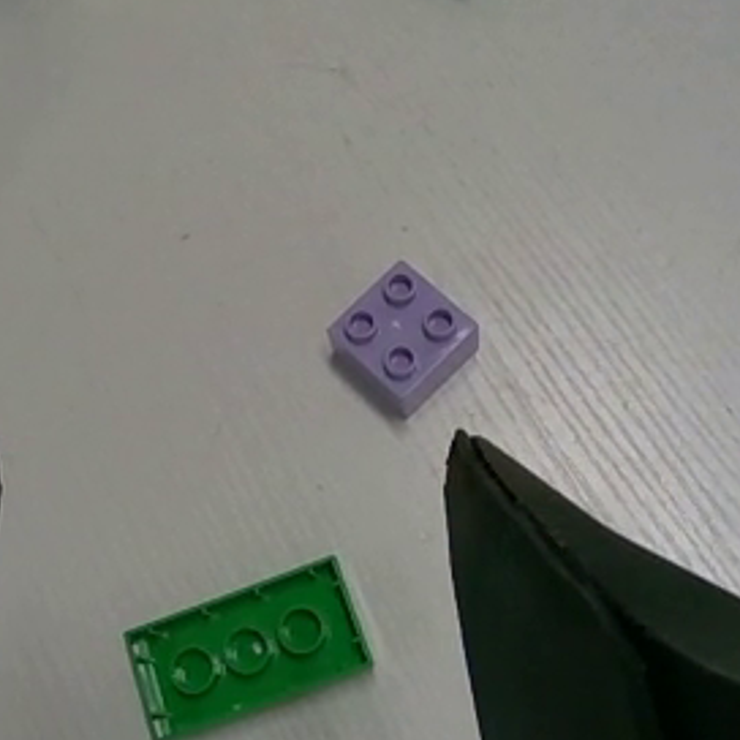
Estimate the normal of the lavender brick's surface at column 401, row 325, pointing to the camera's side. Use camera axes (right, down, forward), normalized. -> x=-0.13, y=-0.32, z=-0.94
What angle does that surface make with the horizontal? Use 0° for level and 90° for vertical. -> 2°
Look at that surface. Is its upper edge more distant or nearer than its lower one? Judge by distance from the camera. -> more distant
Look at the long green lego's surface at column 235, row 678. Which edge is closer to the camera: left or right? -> right
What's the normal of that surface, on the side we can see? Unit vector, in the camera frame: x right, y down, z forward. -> x=-0.08, y=-0.28, z=-0.96
